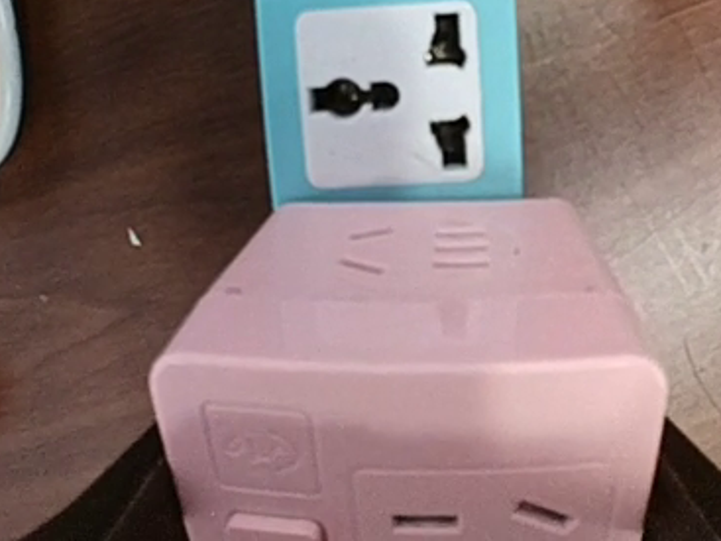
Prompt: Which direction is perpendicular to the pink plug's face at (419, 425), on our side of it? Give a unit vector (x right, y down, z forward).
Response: (-0.13, 0.37, -0.92)

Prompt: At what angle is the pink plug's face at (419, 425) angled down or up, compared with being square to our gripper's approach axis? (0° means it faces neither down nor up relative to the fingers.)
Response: 18° up

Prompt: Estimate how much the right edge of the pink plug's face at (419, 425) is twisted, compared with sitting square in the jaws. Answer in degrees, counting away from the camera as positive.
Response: -3

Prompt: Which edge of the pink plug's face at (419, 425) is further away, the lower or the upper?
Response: Lower

